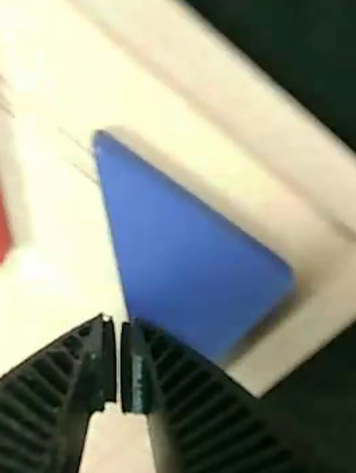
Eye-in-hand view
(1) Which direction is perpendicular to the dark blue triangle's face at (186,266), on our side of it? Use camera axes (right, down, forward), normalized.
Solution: [-0.05, 0.44, -0.90]
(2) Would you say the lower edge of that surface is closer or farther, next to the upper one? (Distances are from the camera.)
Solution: farther
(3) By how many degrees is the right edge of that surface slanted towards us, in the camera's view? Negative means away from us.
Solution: 2
